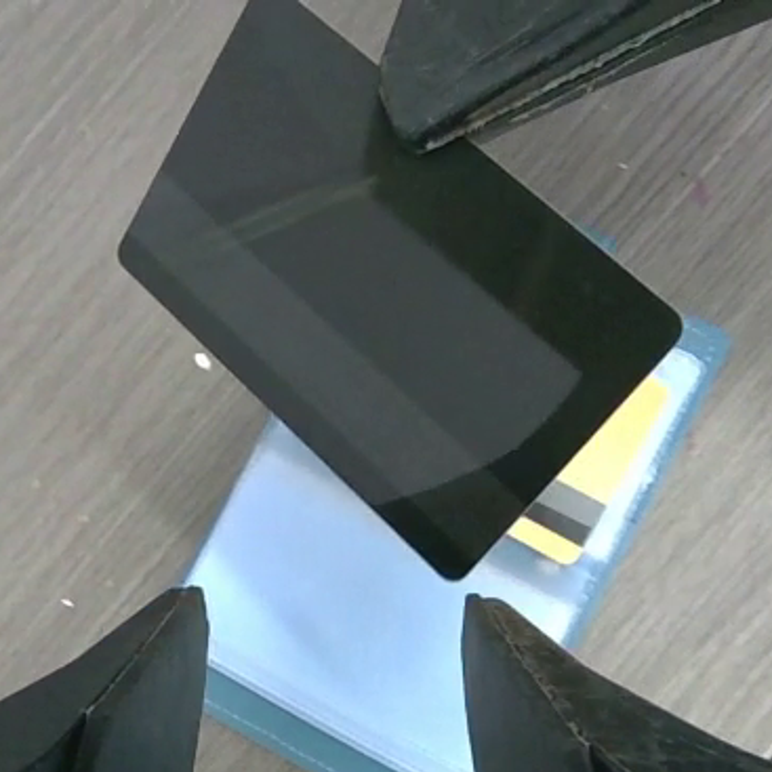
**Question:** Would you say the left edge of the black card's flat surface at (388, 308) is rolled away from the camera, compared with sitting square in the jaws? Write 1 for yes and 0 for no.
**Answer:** 1

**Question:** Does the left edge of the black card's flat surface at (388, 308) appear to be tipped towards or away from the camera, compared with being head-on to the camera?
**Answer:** Away from the camera.

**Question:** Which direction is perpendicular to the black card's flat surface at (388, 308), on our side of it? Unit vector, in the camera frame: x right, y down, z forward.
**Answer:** x=-0.40, y=0.05, z=-0.92

